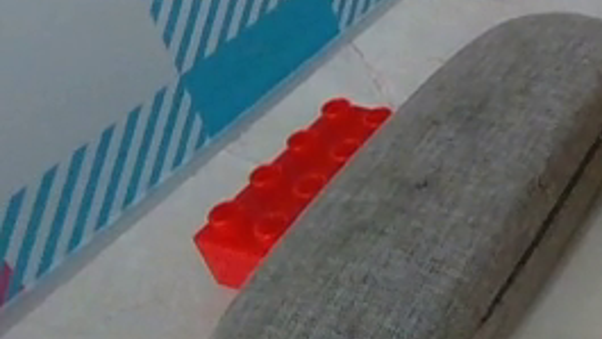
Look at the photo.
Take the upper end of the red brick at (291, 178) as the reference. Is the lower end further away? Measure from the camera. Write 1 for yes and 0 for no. 0
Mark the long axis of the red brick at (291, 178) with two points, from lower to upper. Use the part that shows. (201, 270) and (373, 94)
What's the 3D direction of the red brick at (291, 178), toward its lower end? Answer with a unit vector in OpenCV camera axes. [-0.60, 0.66, -0.45]
